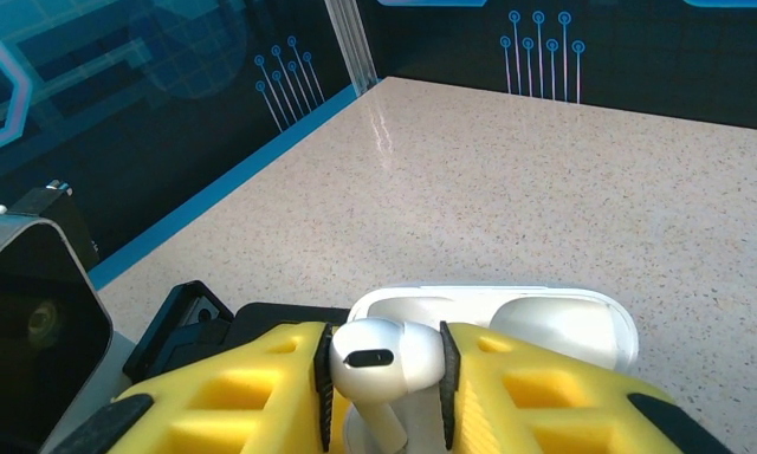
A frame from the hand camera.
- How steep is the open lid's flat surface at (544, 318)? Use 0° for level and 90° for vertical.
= 50°
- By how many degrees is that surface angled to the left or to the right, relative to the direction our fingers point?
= left by 13°
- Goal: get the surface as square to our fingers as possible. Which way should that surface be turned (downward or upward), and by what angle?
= turn it down by 29°
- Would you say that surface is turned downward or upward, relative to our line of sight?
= down
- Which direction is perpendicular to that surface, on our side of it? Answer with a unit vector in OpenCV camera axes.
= [-0.21, 0.07, -0.97]
